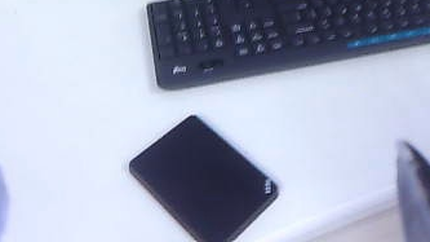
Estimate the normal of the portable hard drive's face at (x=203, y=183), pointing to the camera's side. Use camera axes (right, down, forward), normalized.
(-0.04, -0.63, -0.78)
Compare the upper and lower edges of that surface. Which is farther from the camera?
Upper
